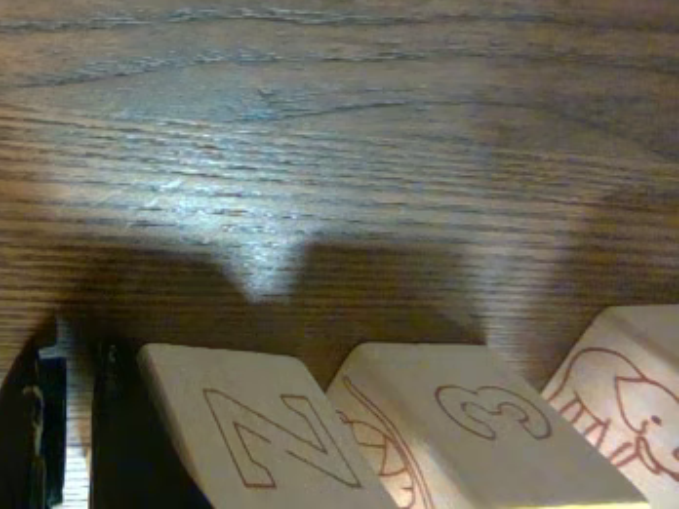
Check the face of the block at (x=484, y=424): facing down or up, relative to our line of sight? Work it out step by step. Normal (right, down, forward): x=0.39, y=-0.79, z=-0.47
Result: up
